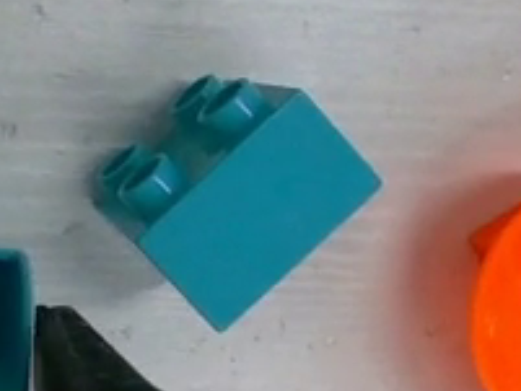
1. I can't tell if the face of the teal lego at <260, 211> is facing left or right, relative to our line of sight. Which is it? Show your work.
Normal (right, down, forward): (0.32, 0.13, -0.94)
Result: right
